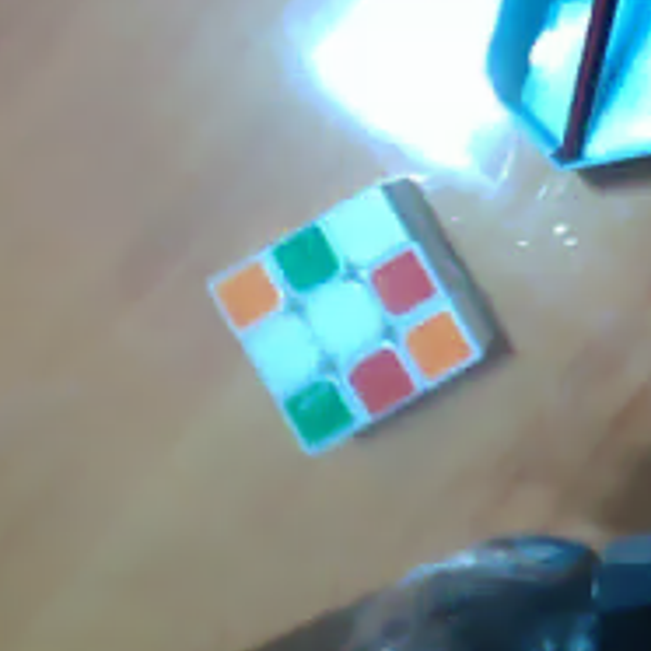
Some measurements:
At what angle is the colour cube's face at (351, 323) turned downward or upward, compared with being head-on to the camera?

down by 3 deg

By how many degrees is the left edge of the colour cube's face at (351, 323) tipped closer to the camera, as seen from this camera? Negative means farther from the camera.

-3

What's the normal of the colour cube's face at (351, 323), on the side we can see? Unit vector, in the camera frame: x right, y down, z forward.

x=-0.08, y=0.06, z=-1.00

